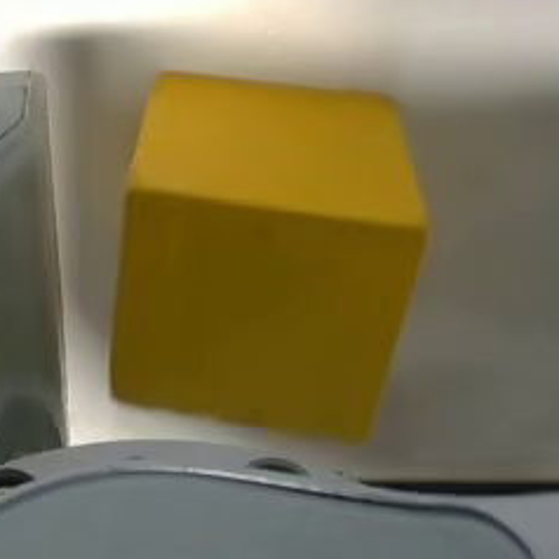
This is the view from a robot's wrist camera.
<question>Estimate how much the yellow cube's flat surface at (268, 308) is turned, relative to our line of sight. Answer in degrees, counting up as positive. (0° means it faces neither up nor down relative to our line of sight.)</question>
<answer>-32</answer>
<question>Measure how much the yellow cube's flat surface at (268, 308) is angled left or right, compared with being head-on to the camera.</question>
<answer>2 deg right</answer>
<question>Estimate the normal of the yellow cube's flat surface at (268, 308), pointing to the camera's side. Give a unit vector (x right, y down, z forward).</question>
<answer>[0.04, 0.50, -0.87]</answer>
